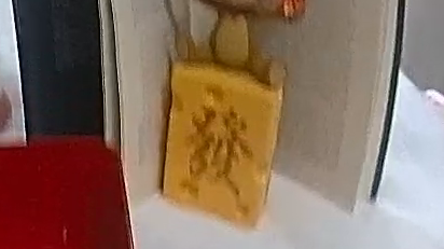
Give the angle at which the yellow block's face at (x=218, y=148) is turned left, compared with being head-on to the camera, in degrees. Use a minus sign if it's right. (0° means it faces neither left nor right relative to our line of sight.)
14

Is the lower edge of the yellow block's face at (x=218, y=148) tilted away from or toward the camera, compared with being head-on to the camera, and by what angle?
21° away from the camera

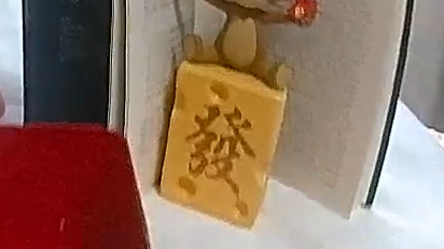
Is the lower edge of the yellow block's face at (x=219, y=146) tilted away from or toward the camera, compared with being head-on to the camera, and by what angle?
17° away from the camera

